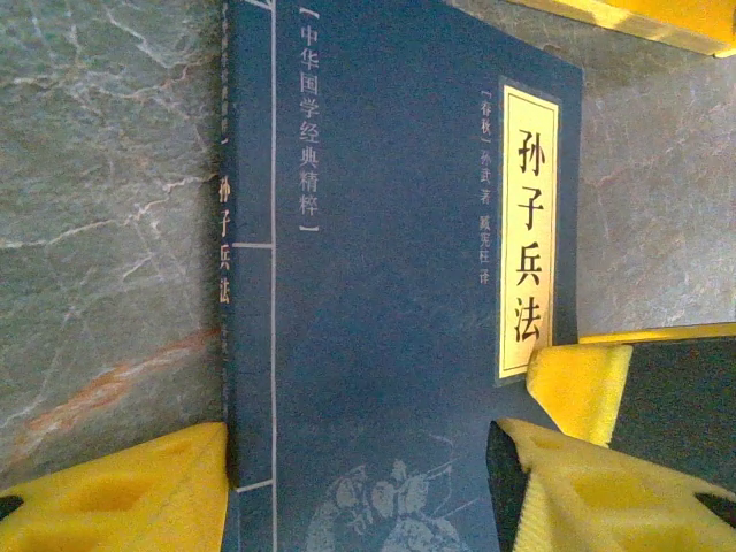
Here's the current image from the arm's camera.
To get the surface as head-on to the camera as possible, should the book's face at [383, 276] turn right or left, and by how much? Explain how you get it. Normal (right, down, forward): x=0.60, y=0.02, z=-0.80
Result: turn it 39° left
